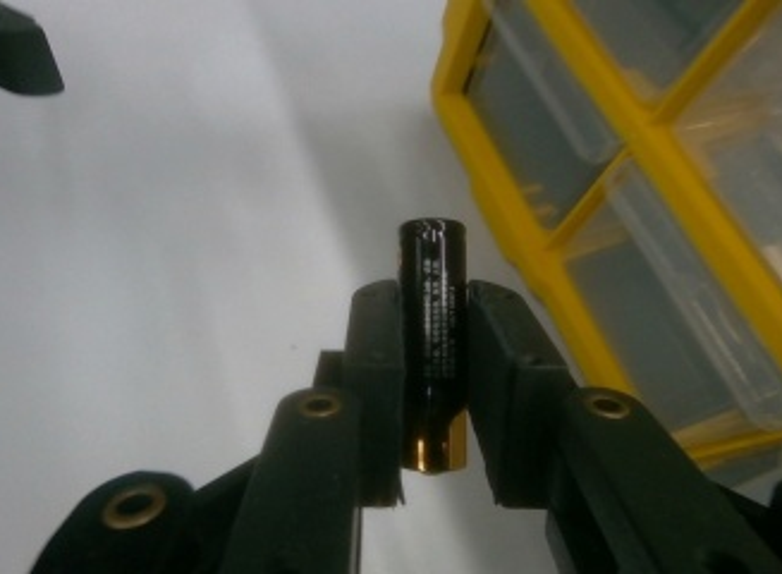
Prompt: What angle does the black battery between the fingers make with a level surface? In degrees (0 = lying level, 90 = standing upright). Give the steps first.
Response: Ends: upper 434,218; lower 435,472
Axis, lower to upper (right, down, forward): [-0.01, -1.00, 0.00]
Up: [0.18, -0.44, -0.88]
Result: 26°

